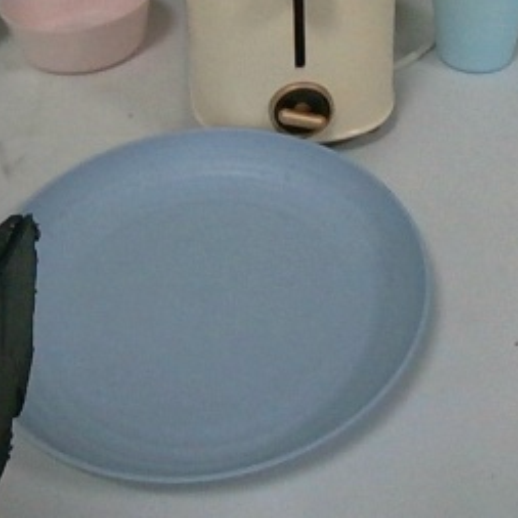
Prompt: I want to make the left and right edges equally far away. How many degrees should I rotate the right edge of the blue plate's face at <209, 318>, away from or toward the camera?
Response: Turn it 5 degrees away from the camera

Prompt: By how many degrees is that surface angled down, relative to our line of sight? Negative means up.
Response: -41

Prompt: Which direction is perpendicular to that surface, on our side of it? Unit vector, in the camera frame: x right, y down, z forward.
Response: [-0.03, -0.70, -0.71]

